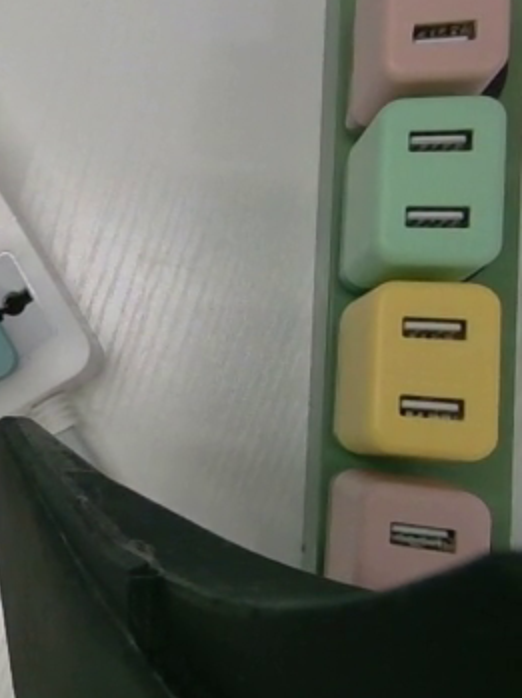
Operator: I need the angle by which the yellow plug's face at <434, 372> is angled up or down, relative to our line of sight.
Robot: 5 deg up.
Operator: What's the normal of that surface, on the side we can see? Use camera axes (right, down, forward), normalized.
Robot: [0.03, -0.11, -0.99]
